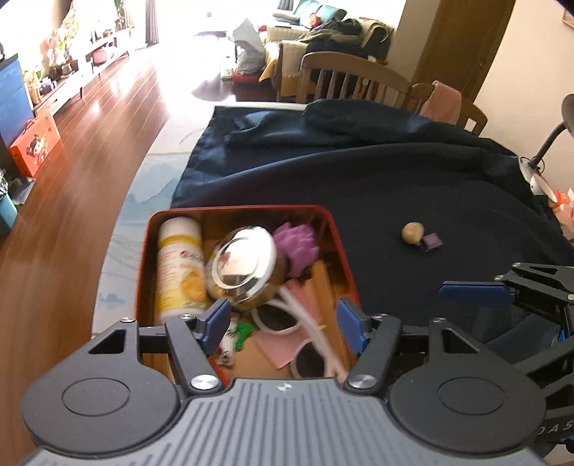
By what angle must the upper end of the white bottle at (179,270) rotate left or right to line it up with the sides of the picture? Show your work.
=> Ends: upper (181,216); lower (181,324)
Result: 0 degrees
